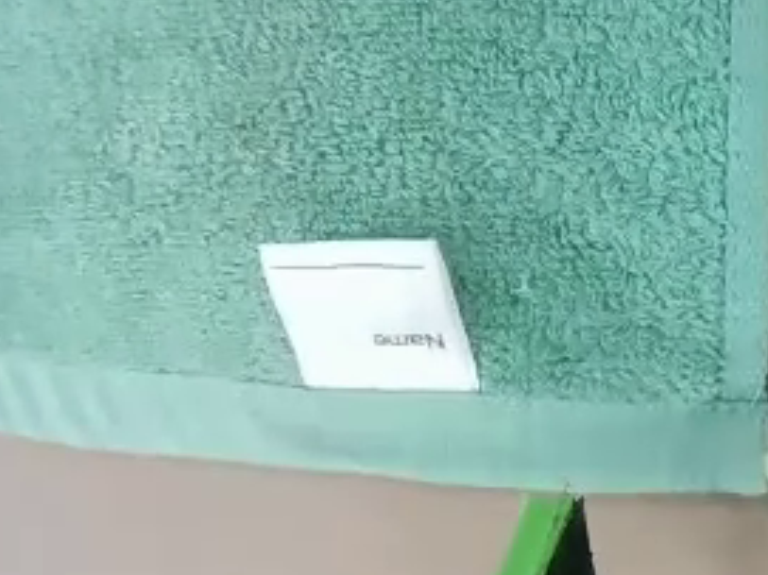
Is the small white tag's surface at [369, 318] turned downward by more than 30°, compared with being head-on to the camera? No.
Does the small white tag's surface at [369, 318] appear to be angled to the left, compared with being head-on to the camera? Yes.
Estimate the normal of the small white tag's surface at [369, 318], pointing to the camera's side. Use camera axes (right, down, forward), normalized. [-0.33, 0.31, -0.89]
